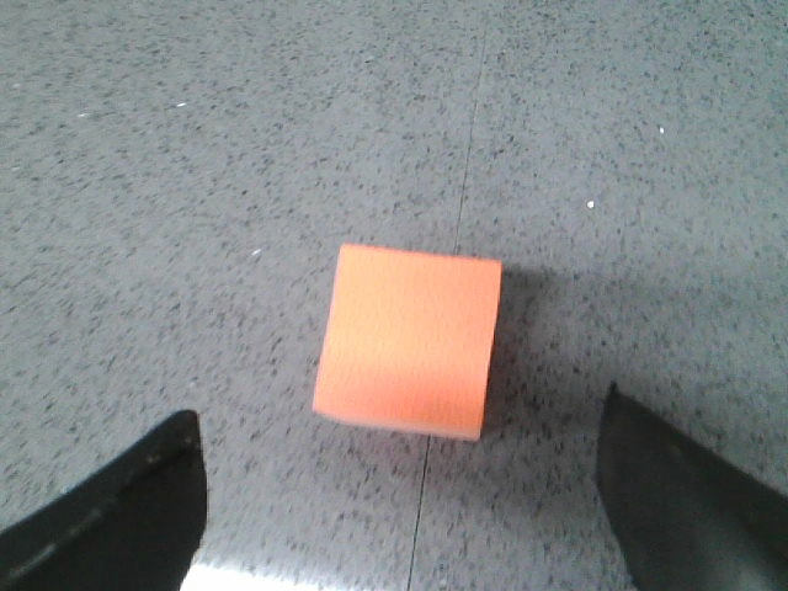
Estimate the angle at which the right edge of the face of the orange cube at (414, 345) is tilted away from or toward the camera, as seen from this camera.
2° toward
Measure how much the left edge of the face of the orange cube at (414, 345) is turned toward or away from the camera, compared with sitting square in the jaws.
3° away
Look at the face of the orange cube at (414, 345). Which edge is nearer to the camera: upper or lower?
lower
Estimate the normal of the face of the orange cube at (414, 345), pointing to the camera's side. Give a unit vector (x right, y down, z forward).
x=-0.07, y=-0.29, z=-0.95
